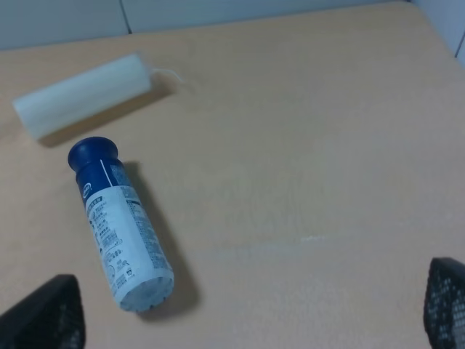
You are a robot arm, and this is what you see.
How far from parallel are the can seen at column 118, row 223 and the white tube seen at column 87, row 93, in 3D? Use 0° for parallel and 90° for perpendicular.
85°.
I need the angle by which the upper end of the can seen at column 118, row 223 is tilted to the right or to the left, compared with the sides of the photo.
21° to the left.
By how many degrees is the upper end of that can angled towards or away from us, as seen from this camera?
39° away from us.
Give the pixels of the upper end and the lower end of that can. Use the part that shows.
column 86, row 138 and column 150, row 308
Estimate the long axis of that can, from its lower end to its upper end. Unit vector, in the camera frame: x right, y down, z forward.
[-0.43, -0.68, 0.59]
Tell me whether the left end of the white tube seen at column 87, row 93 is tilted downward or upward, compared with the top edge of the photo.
Downward.
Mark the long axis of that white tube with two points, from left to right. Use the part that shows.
column 21, row 120 and column 149, row 68
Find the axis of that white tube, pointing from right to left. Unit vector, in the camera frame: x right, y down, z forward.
[-0.86, 0.44, -0.25]
